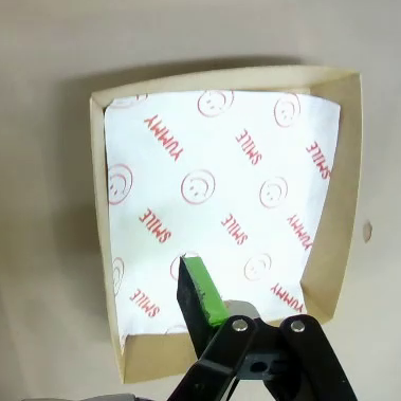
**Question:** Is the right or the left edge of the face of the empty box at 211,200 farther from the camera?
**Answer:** right

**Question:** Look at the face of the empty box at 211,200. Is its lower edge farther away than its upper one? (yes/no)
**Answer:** yes

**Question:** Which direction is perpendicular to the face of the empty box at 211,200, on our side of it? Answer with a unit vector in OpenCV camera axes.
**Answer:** [0.38, 0.34, -0.86]

